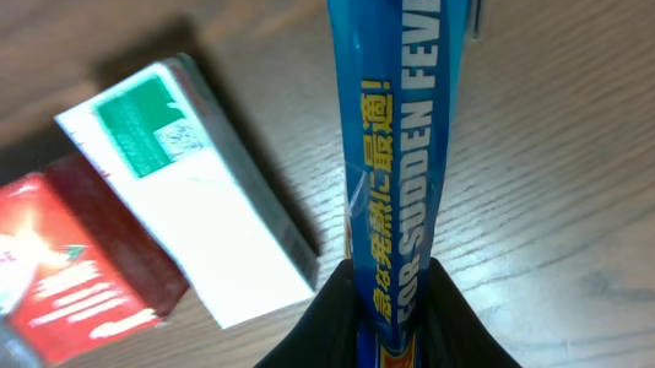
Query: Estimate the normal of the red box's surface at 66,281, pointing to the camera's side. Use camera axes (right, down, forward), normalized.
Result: [-0.17, 0.44, -0.88]
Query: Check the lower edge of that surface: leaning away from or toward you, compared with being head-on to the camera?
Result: away from me
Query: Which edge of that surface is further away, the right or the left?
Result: the left edge
